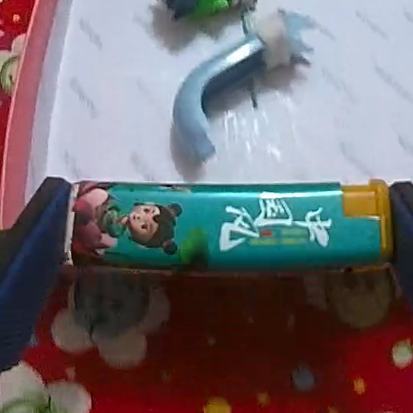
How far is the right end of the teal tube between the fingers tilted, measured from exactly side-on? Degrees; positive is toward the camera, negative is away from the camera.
1
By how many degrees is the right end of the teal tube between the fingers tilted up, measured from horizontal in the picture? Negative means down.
-1
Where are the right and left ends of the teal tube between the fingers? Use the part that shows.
column 393, row 226 and column 68, row 221
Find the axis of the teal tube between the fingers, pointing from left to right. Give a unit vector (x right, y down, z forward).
(1.00, 0.02, -0.07)
